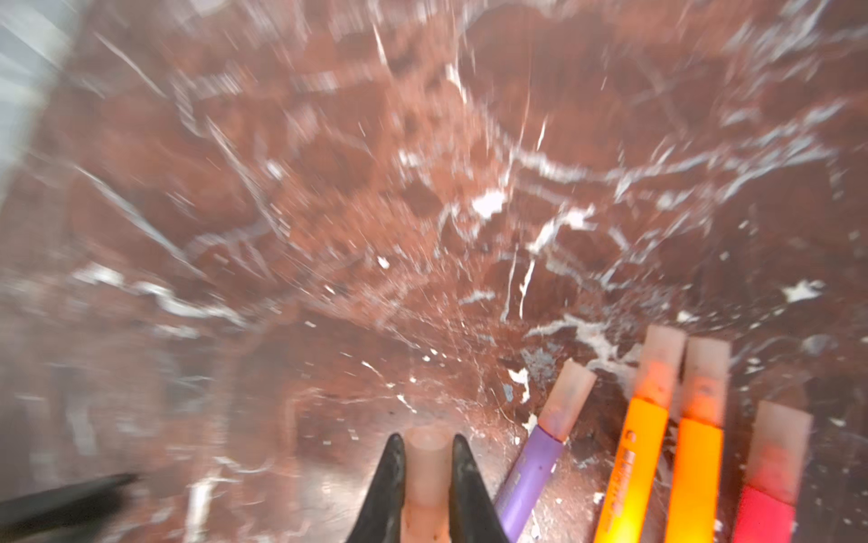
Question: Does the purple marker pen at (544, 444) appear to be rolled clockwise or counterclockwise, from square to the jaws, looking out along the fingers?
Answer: CW

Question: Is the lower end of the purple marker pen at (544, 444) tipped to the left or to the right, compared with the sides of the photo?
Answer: left

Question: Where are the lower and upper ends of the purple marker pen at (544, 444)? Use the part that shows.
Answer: (503, 533) and (580, 364)

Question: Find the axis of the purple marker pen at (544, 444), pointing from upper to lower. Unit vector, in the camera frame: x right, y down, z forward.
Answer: [-0.48, 0.87, -0.11]

